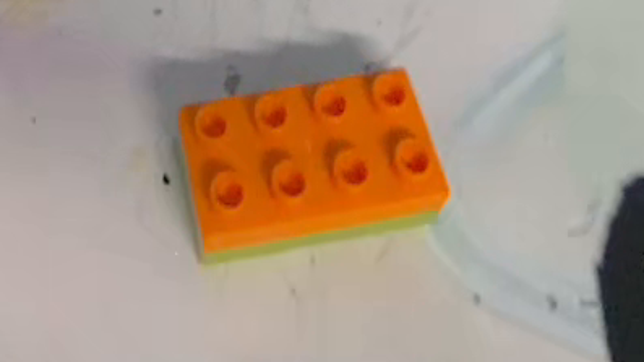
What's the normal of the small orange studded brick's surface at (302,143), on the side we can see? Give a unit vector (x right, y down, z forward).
[0.15, -0.32, -0.94]
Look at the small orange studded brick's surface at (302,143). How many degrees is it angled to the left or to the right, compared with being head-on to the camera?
8 degrees to the right
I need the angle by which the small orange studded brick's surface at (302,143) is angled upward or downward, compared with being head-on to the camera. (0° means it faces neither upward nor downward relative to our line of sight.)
20 degrees upward
